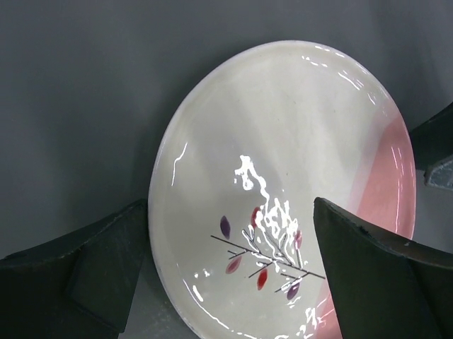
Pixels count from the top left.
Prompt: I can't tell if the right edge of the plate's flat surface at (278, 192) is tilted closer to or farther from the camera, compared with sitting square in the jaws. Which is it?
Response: Farther.

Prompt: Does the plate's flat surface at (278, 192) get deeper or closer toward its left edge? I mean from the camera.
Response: Closer.

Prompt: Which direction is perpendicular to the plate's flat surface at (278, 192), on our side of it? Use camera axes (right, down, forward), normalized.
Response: x=0.40, y=0.02, z=-0.92

